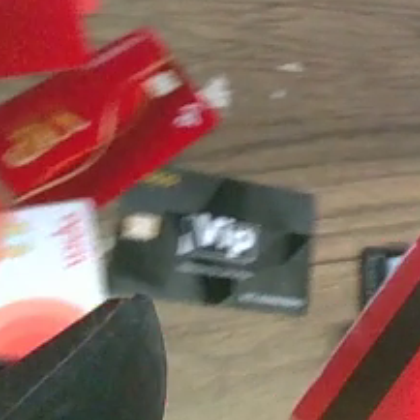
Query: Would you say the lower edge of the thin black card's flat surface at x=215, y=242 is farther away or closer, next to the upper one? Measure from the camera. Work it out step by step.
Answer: Normal (right, down, forward): [0.34, -0.21, -0.92]
Result: closer
